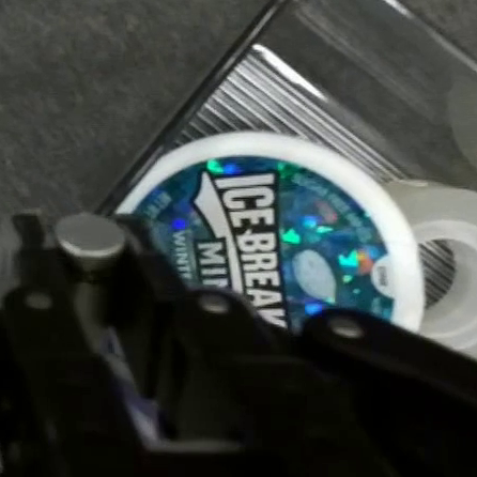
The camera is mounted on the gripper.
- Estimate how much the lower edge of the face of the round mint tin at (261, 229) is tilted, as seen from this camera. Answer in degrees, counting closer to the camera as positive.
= -8
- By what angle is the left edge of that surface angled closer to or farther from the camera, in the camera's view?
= 5 degrees closer to the camera
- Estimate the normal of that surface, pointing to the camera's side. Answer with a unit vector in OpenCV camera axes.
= (0.05, 0.15, -0.99)
